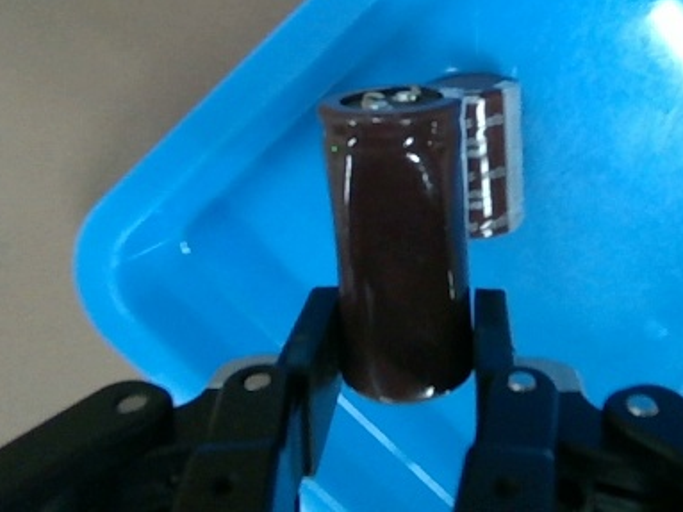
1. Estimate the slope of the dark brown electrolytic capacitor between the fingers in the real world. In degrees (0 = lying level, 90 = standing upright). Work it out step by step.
Ends: upper (388, 87); lower (409, 401)
Axis, lower to upper (right, down, forward): x=-0.09, y=-0.93, z=-0.35
Up: x=-0.20, y=0.45, z=-0.87
Result: 5°
